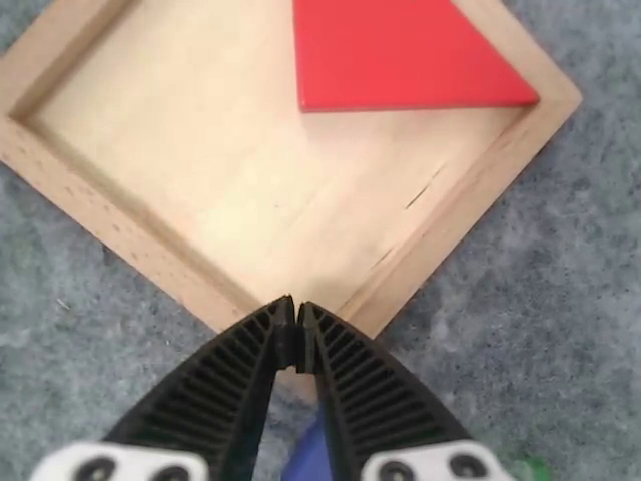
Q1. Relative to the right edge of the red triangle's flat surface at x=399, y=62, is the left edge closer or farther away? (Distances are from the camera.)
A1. Closer.

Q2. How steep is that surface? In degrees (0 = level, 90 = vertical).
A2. 1 degree.

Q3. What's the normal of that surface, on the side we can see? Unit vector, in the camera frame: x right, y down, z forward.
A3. x=0.09, y=0.11, z=-0.99

